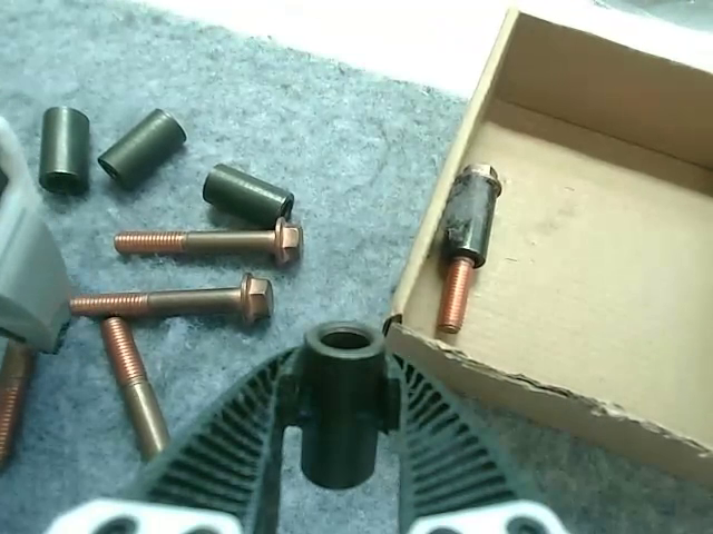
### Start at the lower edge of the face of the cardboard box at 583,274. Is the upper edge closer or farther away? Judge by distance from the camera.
Farther away.

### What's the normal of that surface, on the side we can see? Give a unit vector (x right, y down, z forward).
[0.05, -0.41, -0.91]

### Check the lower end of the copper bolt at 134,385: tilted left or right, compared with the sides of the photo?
Right.

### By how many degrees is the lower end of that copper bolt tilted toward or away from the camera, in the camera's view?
Toward by 23 degrees.

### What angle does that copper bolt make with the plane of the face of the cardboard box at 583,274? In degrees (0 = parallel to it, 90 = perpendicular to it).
4 degrees.

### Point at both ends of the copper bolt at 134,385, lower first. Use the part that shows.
159,454 and 110,317

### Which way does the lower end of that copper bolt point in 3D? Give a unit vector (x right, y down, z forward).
[0.48, 0.78, -0.40]

